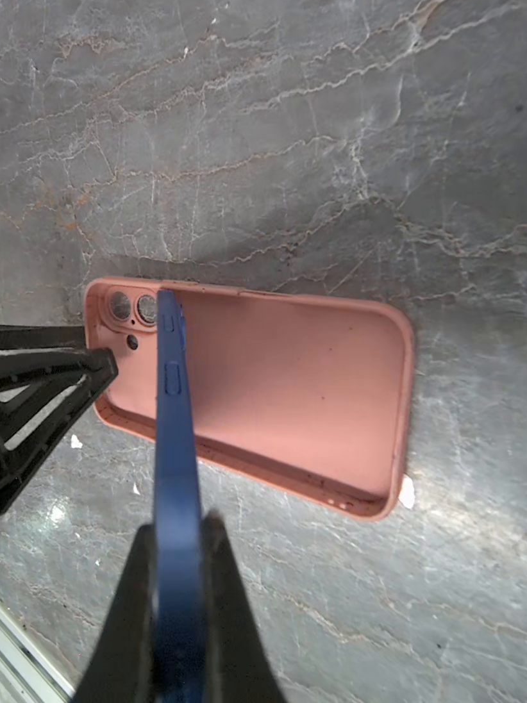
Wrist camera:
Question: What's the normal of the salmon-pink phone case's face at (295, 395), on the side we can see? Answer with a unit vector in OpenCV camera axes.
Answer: (-0.42, 0.23, -0.88)

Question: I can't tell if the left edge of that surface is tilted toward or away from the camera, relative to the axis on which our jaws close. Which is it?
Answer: away

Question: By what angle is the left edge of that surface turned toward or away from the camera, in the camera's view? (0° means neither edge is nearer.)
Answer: away by 23°

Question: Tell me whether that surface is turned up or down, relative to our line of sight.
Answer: down

